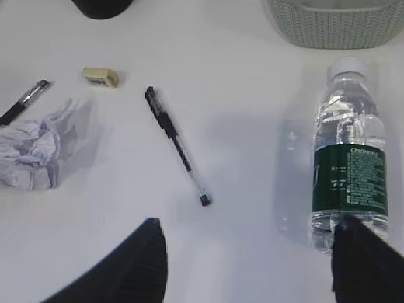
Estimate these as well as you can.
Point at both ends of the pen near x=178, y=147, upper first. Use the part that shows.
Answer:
x=146, y=88 and x=209, y=205
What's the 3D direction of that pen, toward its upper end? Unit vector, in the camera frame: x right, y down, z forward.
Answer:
(-0.44, -0.81, 0.38)
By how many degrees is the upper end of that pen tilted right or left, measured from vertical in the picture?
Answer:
28 deg left
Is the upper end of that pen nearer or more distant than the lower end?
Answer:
more distant
